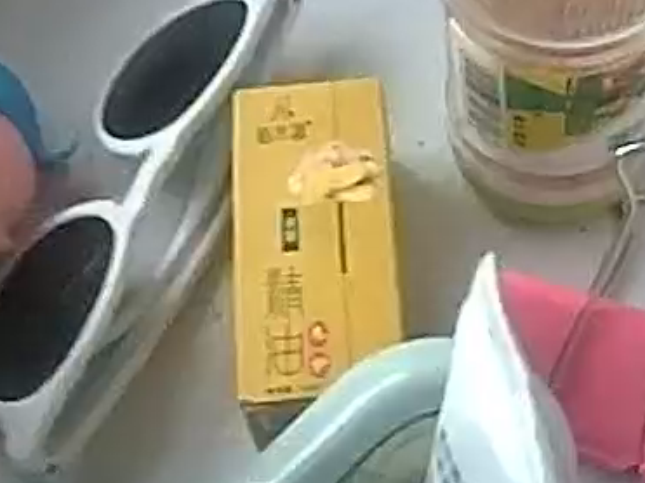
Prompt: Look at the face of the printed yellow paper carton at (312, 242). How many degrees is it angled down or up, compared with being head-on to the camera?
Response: up by 29°

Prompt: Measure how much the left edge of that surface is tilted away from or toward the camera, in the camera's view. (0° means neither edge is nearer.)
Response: away from the camera by 8°

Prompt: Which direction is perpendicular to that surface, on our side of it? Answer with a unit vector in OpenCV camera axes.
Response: x=-0.11, y=-0.49, z=-0.87

